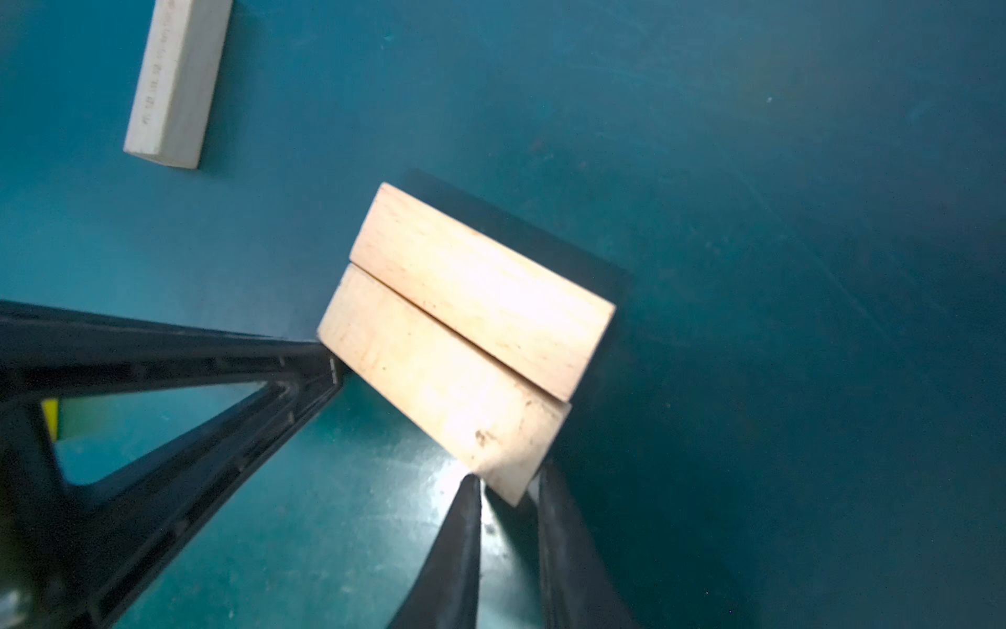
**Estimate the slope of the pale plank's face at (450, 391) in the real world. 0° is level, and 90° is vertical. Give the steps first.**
Normal (right, down, forward): (-0.30, -0.06, -0.95)
Up: (-0.32, -0.04, -0.95)
Result: 1 deg

